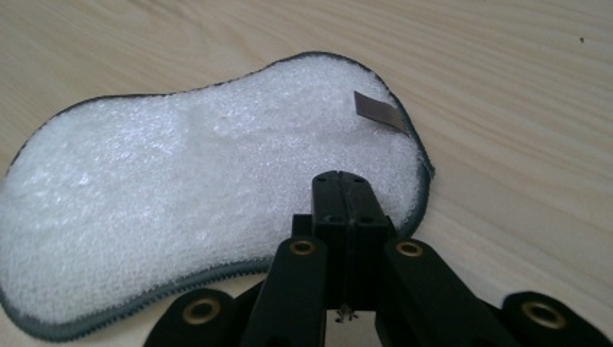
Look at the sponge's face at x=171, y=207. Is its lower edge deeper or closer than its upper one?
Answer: Closer.
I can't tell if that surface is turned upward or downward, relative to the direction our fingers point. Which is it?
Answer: Up.
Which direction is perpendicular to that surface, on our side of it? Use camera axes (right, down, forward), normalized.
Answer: [0.01, -0.44, -0.90]
